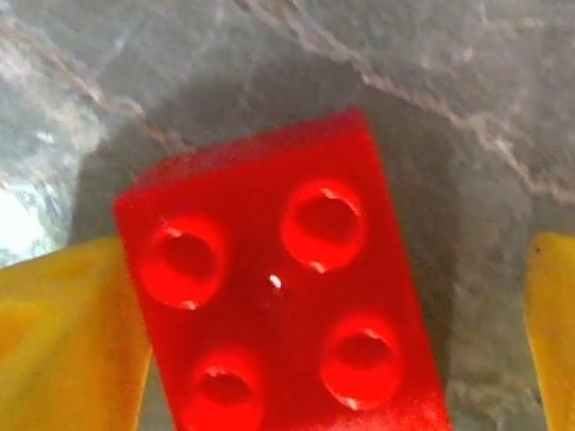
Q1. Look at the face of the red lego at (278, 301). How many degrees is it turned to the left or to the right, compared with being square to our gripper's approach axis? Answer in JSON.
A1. {"direction": "right", "degrees": 2}

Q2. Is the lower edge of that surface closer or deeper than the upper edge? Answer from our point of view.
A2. deeper

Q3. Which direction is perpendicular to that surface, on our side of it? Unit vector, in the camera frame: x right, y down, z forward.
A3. [-0.05, 0.25, -0.97]

